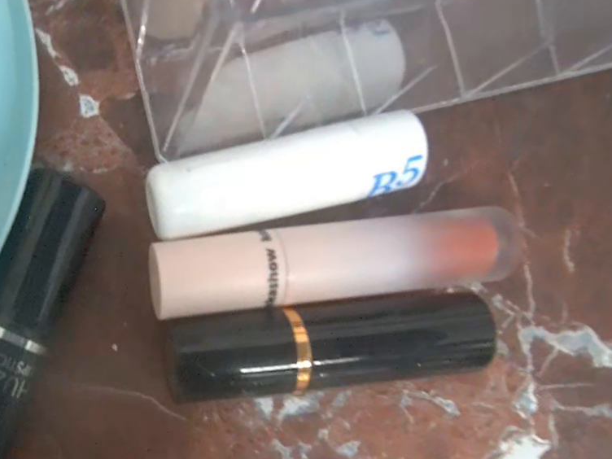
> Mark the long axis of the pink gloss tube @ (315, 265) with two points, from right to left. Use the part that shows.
(521, 240) and (150, 286)
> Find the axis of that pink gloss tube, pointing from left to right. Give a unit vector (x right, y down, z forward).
[0.90, -0.08, 0.43]
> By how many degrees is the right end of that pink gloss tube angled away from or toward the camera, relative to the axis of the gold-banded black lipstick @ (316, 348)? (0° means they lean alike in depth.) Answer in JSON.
{"direction": "away", "degrees": 2}
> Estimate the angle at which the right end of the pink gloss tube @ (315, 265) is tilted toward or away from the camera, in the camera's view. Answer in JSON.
{"direction": "away", "degrees": 28}
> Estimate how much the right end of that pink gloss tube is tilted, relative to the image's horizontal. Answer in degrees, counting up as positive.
7
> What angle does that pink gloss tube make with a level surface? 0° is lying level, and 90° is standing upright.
1 degree
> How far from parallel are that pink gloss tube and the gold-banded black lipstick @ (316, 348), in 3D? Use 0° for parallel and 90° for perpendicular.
2 degrees
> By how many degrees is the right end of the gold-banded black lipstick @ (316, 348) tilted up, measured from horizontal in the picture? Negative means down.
7
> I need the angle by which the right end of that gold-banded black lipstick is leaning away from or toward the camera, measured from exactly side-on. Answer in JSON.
{"direction": "away", "degrees": 25}
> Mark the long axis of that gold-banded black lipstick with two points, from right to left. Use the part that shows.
(496, 324) and (168, 367)
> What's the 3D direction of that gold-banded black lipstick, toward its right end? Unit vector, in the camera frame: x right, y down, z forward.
[0.91, -0.09, 0.40]
